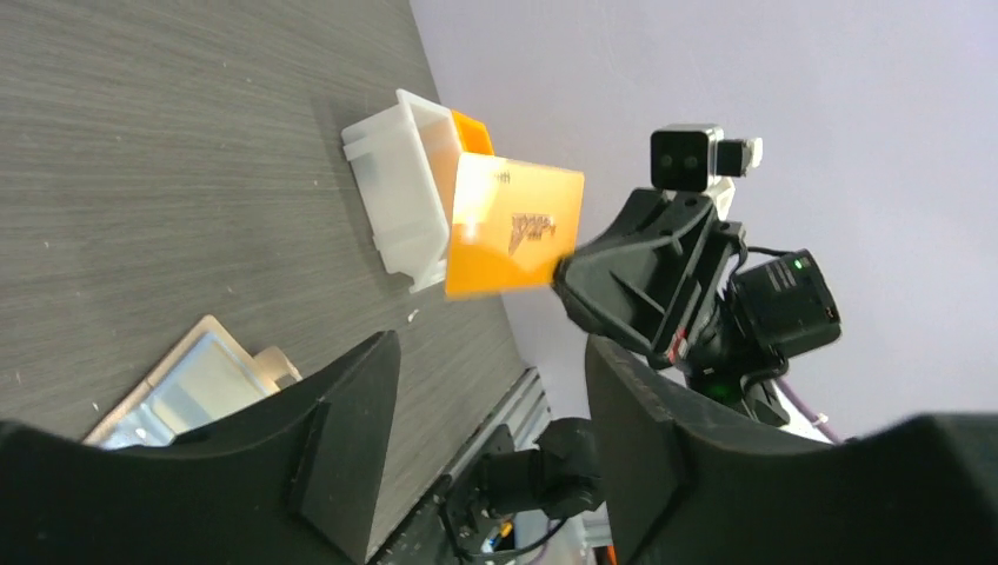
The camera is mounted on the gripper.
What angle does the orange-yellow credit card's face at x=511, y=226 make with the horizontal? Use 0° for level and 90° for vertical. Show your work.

Normal (right, down, forward): x=0.66, y=0.20, z=-0.73
Up: x=0.91, y=-0.27, z=-0.32
Result: 39 deg

